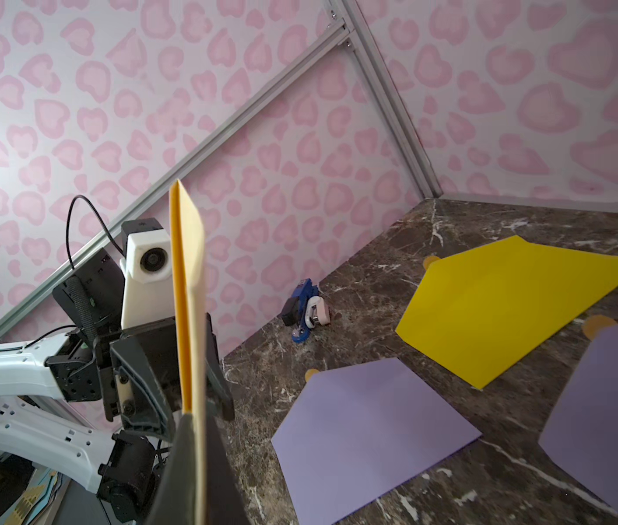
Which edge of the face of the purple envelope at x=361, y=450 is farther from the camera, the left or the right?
the left edge
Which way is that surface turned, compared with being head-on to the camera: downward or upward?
upward
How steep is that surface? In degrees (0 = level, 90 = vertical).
2 deg
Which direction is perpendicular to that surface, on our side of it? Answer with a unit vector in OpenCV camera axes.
x=-0.47, y=-0.74, z=-0.48
